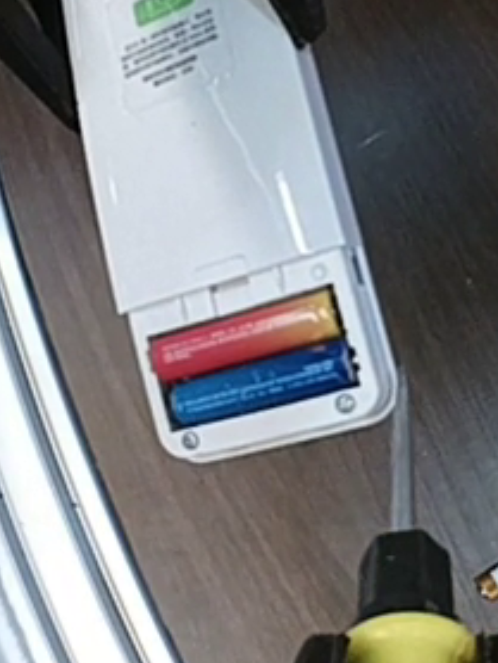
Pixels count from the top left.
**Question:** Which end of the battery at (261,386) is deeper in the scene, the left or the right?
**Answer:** The left end

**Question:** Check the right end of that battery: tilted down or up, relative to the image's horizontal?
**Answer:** Up

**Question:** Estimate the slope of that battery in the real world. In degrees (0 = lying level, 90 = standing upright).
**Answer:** 16 deg

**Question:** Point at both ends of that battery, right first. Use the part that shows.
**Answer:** (353,362) and (168,408)

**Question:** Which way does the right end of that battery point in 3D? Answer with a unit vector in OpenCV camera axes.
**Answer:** [0.88, -0.24, -0.40]

